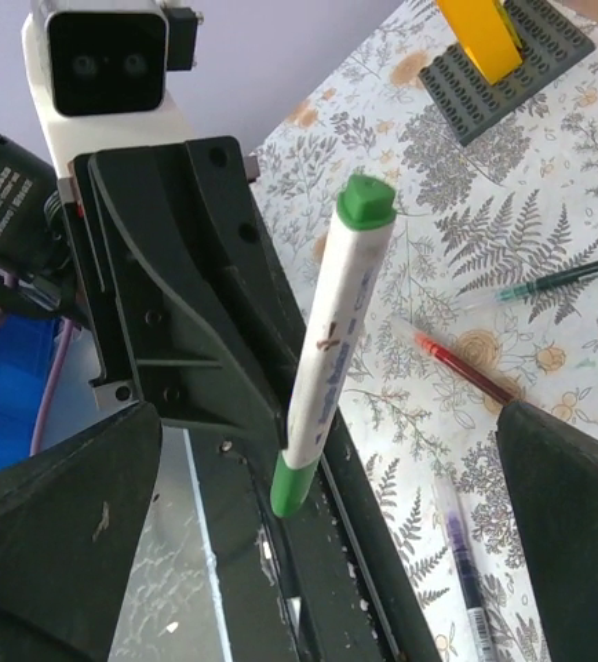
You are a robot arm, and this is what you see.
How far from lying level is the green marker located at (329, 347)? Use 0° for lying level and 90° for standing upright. 41°
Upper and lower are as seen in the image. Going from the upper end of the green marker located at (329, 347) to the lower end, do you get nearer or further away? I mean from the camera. further away
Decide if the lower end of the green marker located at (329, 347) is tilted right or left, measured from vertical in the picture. left
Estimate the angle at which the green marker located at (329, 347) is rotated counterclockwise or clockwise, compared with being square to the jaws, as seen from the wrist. clockwise by 11°
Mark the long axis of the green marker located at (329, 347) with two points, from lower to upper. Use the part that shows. (285, 517) and (374, 178)
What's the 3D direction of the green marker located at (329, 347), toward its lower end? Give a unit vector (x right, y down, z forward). (-0.14, 0.70, 0.70)
